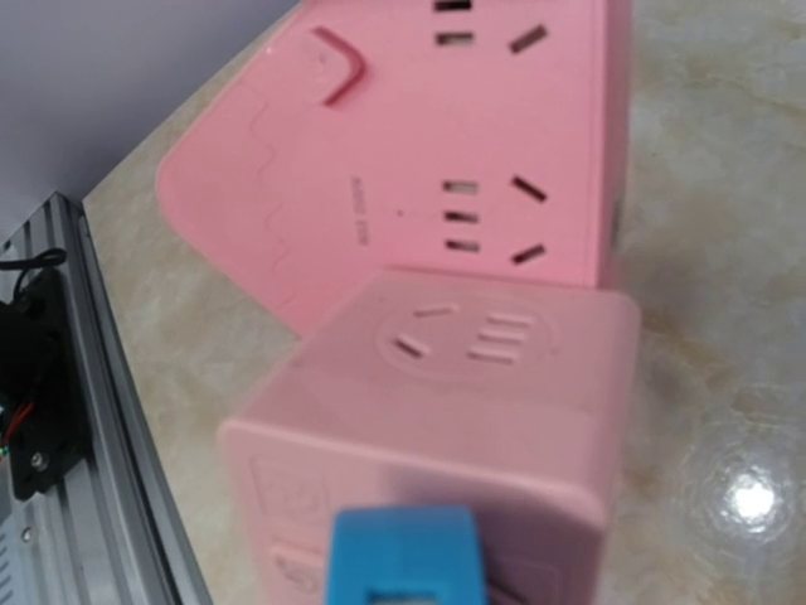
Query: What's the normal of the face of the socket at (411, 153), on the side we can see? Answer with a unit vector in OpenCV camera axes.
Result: (-0.43, 0.42, -0.80)
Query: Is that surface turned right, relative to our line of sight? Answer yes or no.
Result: no
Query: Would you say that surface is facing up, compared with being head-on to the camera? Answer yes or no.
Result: no
